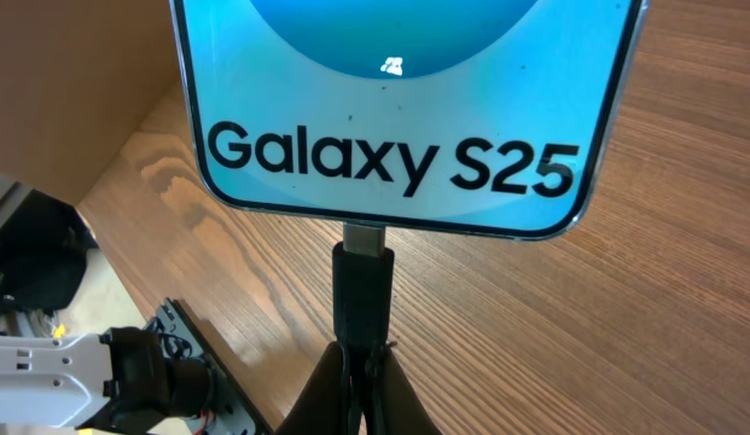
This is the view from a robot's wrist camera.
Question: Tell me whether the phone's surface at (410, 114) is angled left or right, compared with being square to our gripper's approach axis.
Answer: left

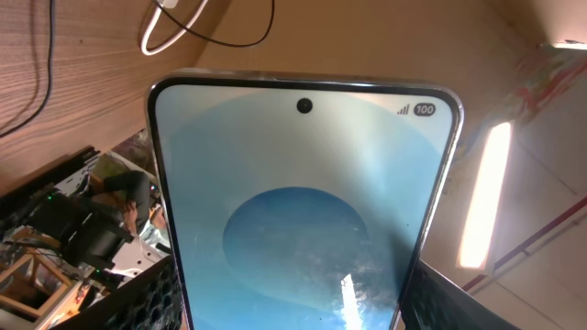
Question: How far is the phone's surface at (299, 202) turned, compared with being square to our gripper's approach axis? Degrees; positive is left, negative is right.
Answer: 1

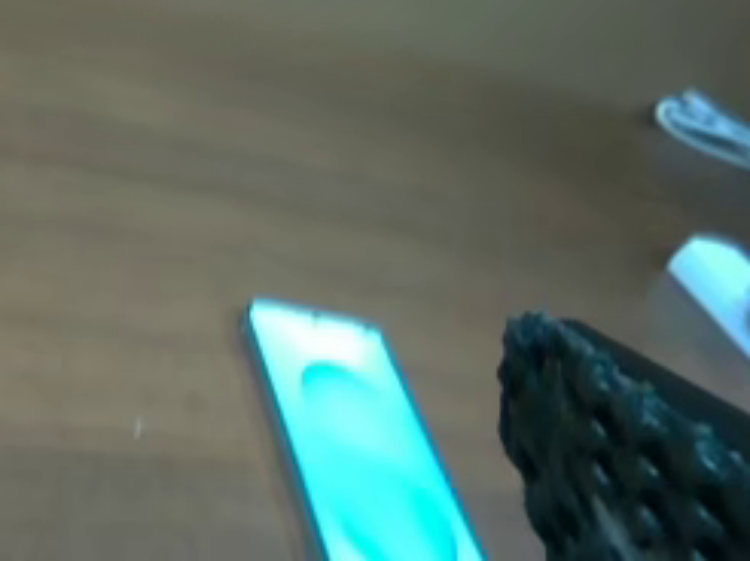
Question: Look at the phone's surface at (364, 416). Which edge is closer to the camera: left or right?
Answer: the left edge

